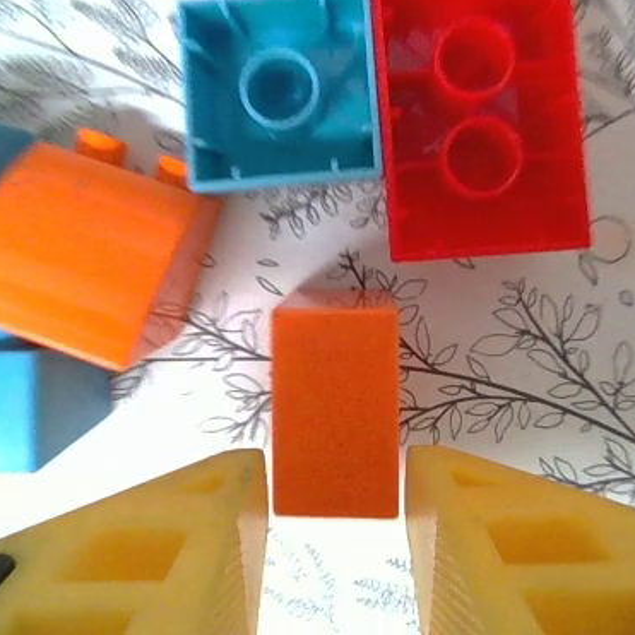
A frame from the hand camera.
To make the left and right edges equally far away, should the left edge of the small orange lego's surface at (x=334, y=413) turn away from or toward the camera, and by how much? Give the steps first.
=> Normal (right, down, forward): (-0.08, 0.22, -0.97)
Result: turn it 3 degrees toward the camera
